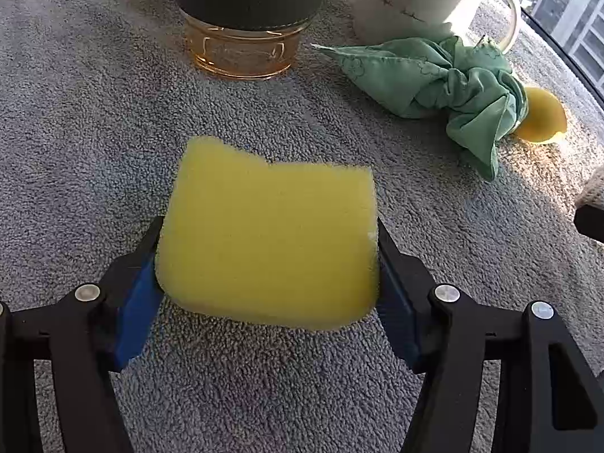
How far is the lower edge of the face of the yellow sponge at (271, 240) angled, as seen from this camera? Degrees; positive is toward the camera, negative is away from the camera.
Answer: 20
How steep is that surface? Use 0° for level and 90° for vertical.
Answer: 2 deg.
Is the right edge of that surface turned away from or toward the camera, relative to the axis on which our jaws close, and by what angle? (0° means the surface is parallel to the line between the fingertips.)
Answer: 4 deg away from the camera.
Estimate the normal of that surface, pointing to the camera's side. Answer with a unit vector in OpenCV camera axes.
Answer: [0.18, -0.37, -0.91]
